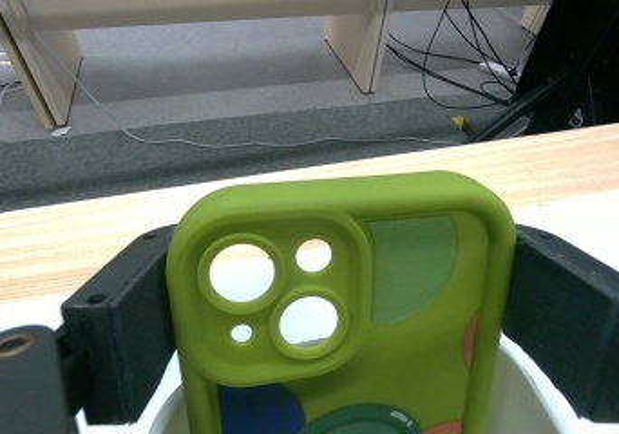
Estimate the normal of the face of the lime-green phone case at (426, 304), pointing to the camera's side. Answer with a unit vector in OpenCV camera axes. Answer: (0.13, 0.35, -0.93)
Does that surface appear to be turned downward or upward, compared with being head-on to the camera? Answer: Down.
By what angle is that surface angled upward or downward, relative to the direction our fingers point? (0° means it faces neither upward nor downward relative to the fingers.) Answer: Down by 3°.
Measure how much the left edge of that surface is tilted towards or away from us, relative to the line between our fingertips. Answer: Towards by 7°.
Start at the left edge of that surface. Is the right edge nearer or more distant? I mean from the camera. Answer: More distant.
